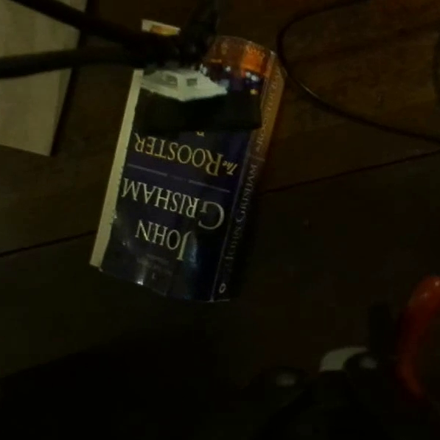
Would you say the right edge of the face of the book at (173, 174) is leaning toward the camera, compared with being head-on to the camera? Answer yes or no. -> yes
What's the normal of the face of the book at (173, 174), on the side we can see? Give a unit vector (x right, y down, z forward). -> x=-0.58, y=-0.10, z=-0.81
